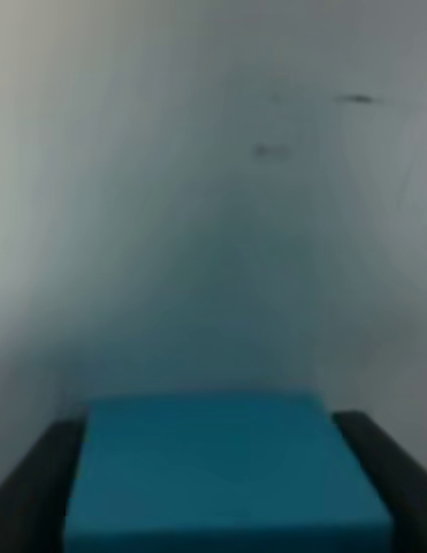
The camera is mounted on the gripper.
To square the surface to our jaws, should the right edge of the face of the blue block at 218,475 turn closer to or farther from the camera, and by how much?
0°

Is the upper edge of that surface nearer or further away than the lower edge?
further away

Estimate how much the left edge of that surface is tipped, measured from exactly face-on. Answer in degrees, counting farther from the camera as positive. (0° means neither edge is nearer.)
-4

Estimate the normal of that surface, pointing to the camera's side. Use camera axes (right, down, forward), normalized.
x=0.03, y=-0.92, z=-0.38

